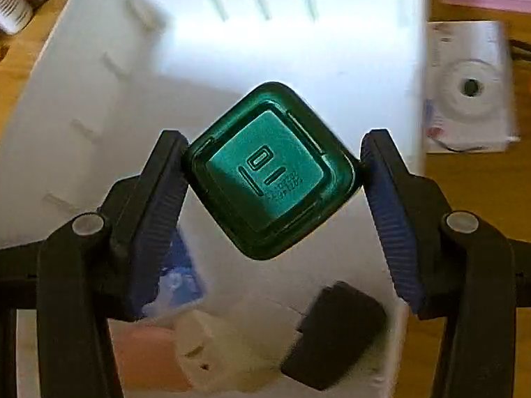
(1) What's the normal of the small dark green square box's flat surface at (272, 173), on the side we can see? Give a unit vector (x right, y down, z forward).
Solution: (-0.24, 0.14, -0.96)
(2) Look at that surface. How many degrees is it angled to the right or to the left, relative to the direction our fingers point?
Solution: Left by 14°
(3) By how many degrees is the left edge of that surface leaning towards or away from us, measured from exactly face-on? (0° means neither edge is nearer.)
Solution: Away by 13°
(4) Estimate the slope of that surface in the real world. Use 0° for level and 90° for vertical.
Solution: 24°
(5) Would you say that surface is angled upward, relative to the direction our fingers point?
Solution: Yes
